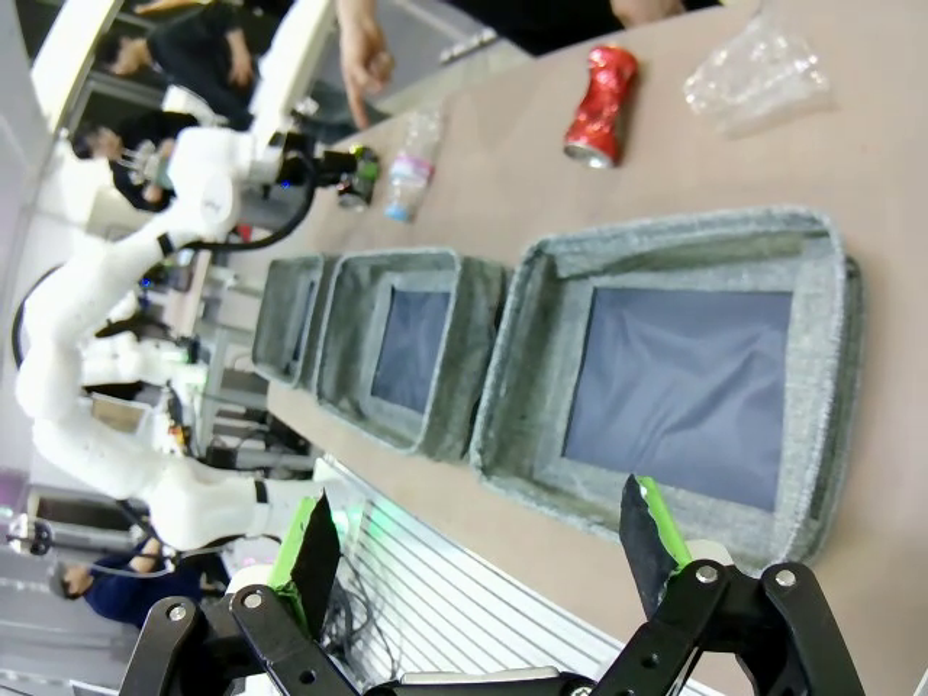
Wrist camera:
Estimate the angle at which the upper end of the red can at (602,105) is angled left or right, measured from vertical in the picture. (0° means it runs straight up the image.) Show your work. Ends: upper (618,46); lower (585,165)
Result: 15 degrees right
